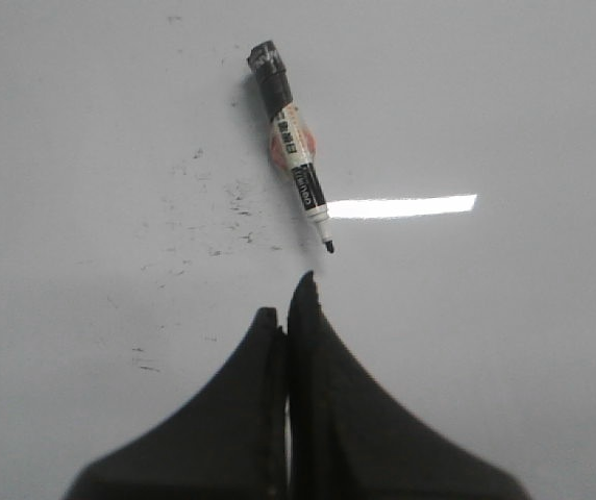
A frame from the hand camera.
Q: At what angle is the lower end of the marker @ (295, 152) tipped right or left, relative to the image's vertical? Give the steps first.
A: Ends: lower (328, 253); upper (260, 44)
Result: 18° right
